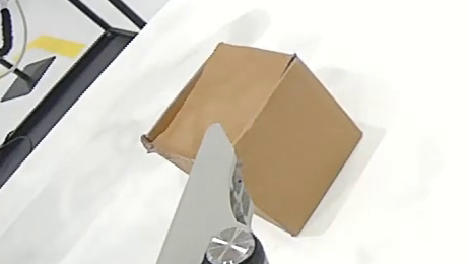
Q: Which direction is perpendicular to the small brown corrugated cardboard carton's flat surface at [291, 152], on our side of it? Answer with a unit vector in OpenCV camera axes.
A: x=0.52, y=0.23, z=-0.82
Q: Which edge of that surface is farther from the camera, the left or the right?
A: the right edge
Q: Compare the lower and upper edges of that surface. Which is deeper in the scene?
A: the lower edge
